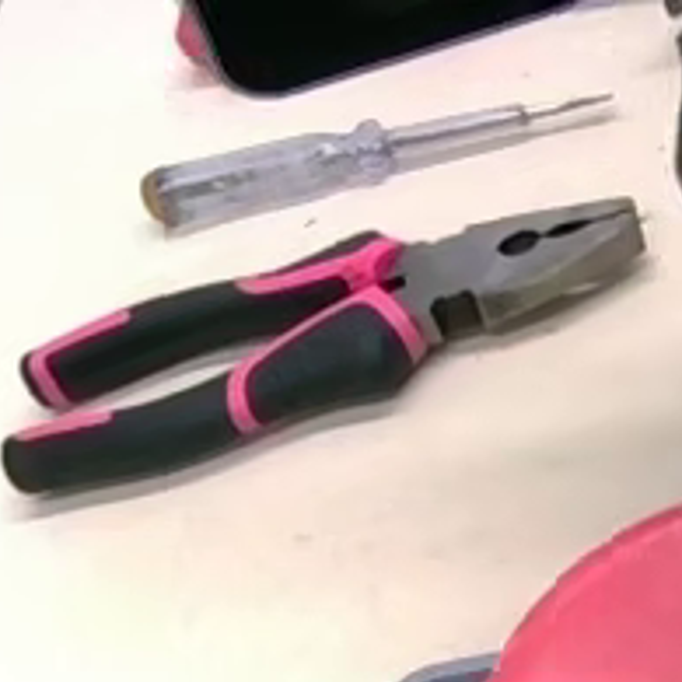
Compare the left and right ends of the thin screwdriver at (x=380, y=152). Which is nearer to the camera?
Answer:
Right
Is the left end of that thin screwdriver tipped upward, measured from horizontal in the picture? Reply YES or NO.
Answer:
NO
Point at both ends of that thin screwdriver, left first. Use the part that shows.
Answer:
(x=145, y=204) and (x=611, y=102)
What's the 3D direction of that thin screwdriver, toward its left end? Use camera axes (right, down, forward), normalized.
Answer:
[-0.94, 0.20, 0.29]
